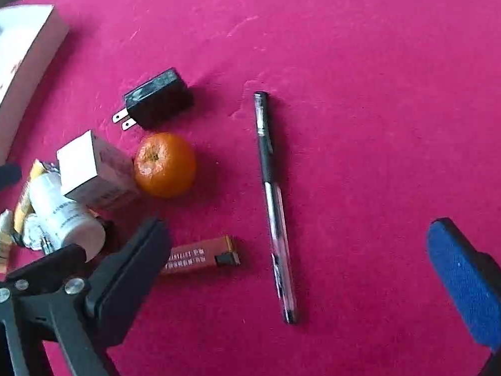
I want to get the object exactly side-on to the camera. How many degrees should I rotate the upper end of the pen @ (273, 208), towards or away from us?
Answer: Turn it 10° towards us
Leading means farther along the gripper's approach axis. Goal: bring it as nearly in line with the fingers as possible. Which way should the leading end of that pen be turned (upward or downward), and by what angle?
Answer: Turn it 52° down
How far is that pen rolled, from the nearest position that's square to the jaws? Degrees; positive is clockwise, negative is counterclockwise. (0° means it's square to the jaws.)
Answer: -11
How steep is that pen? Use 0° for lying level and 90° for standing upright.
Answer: 2°
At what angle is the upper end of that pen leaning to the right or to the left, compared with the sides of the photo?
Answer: 8° left
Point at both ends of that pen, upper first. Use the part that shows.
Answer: (259, 91) and (292, 324)
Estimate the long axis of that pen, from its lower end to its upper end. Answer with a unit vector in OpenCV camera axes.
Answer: x=-0.11, y=-0.97, z=0.22
